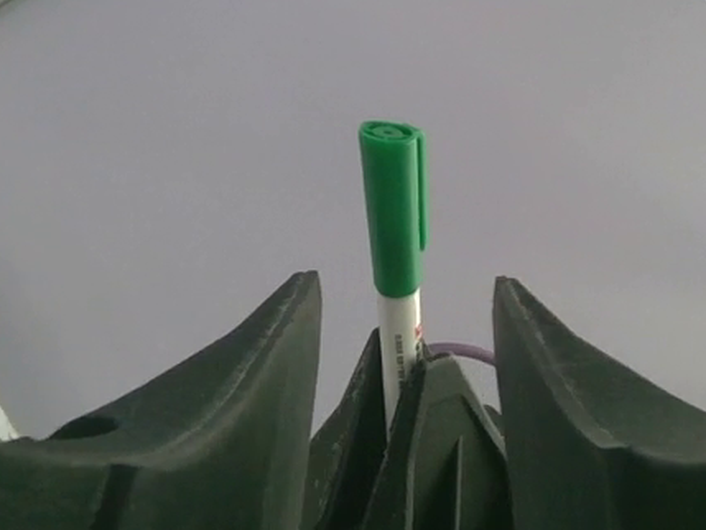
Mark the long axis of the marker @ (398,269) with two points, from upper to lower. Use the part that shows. (397,121) and (399,423)
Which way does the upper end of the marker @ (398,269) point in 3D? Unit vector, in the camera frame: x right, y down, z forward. (-0.04, -0.76, -0.65)
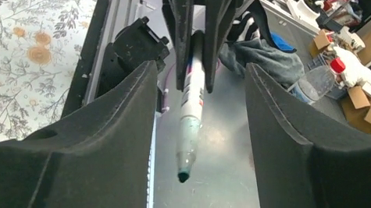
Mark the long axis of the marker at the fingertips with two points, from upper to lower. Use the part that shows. (199,32) and (184,182)
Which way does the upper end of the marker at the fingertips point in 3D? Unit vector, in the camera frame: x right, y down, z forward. (0.08, -0.62, 0.78)
